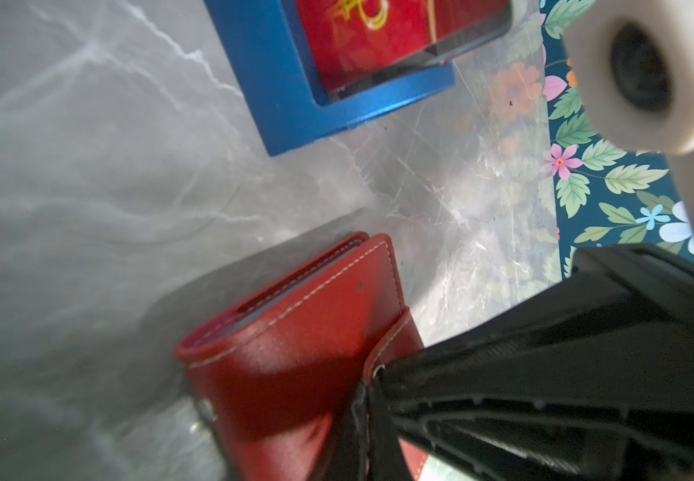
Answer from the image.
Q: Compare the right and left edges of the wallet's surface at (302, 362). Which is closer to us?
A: The left edge.
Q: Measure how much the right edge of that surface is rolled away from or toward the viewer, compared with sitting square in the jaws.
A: 47 deg away from the viewer.
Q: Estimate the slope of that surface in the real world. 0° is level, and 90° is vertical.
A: 1 deg.
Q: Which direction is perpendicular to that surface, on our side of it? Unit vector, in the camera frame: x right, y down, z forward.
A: [0.66, -0.01, -0.75]
